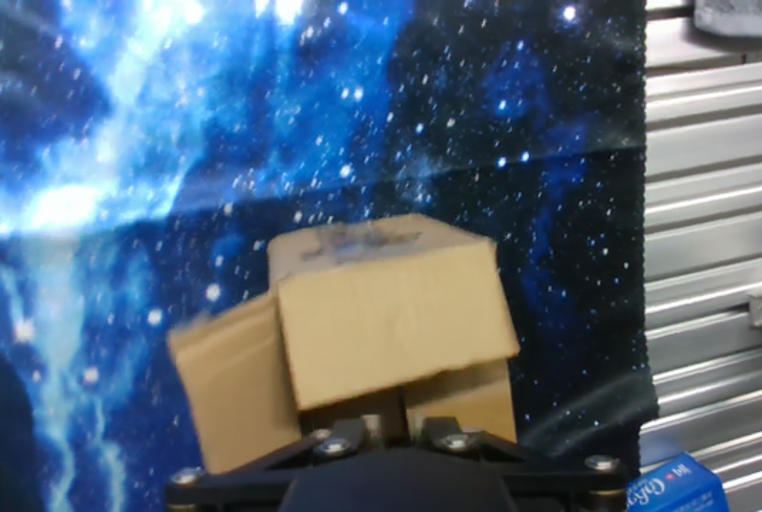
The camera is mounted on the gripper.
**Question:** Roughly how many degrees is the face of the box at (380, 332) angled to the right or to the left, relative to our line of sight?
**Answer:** 5 deg right

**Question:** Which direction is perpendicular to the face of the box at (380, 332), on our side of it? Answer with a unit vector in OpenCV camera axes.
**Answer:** [0.09, -0.09, -0.99]

